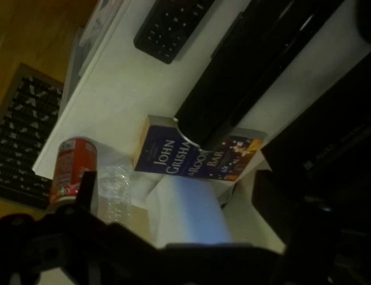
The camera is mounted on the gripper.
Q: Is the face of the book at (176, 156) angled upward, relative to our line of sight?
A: No
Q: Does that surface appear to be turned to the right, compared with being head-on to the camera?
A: Yes
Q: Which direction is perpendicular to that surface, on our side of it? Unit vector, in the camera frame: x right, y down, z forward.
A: (0.21, 0.65, -0.73)
